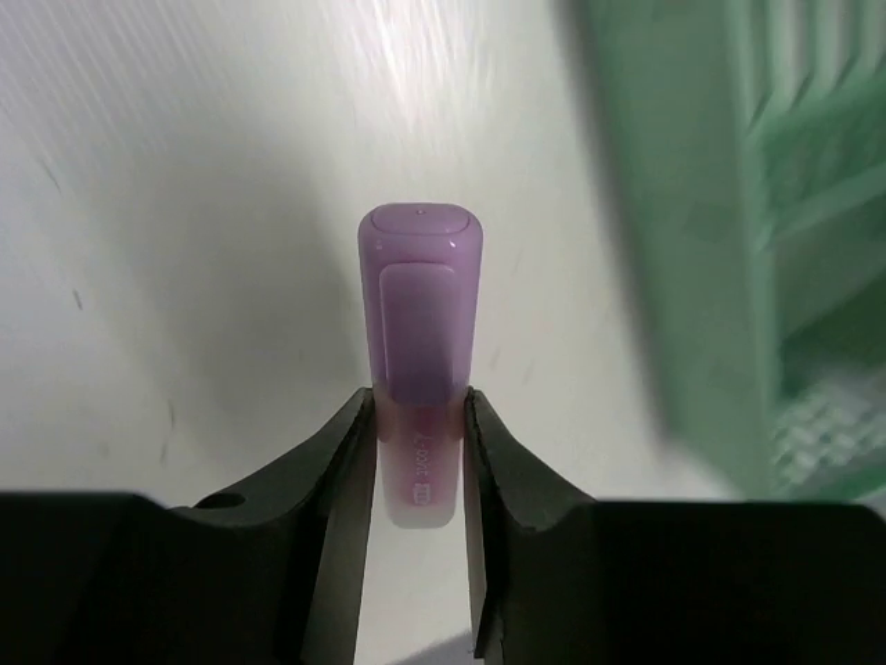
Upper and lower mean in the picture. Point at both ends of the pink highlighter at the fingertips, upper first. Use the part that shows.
<417, 203> and <419, 527>
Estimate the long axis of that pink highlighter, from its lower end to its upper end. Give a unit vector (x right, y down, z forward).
x=0.02, y=-0.80, z=-0.59
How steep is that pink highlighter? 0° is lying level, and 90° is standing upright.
11°
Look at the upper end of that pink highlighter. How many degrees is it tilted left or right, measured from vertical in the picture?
0°
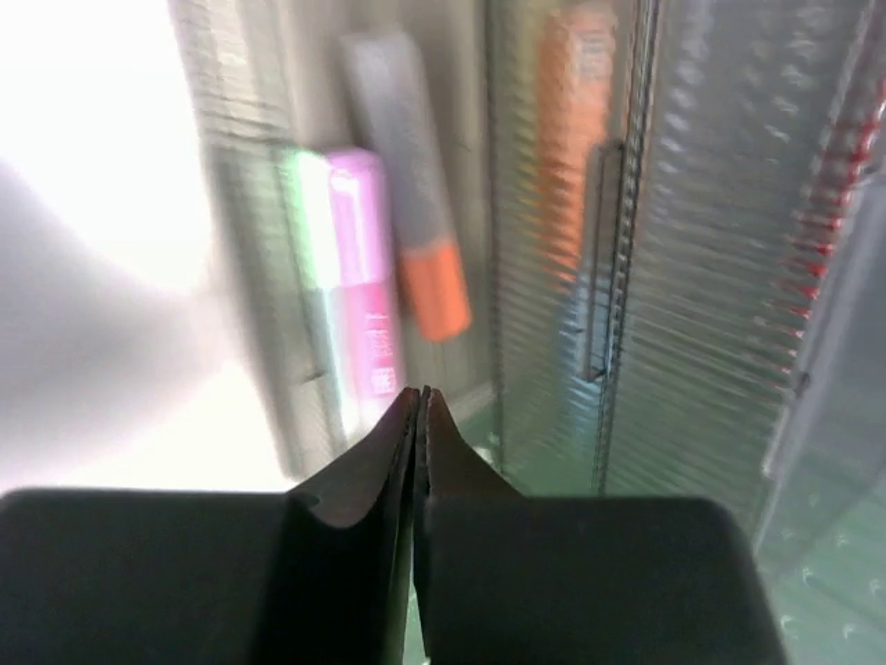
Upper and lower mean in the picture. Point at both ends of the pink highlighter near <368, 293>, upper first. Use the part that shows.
<354, 148> and <382, 430>
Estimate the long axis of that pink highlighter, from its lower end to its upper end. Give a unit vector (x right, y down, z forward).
x=-0.03, y=-0.88, z=-0.48
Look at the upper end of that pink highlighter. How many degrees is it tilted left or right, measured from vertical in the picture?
Left by 6°
